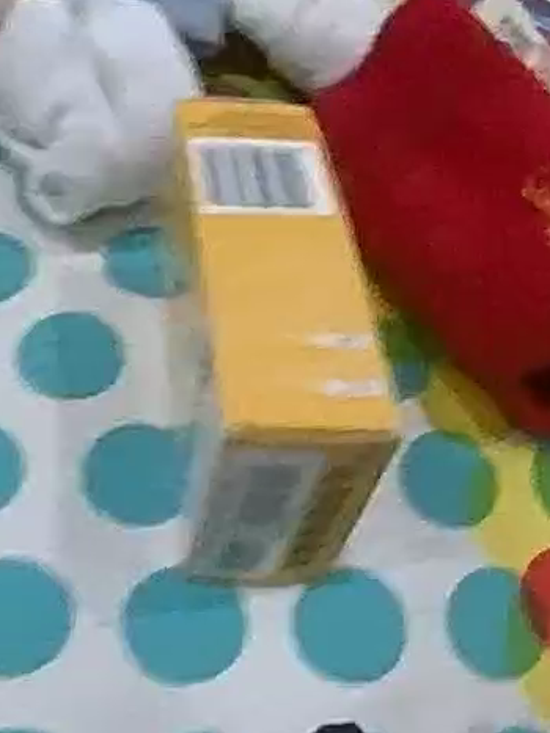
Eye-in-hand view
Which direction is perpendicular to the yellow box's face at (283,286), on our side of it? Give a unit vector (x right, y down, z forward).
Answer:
x=0.19, y=-0.62, z=-0.76
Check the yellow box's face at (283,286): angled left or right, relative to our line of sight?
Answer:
Right
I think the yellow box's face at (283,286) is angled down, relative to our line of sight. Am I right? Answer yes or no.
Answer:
No
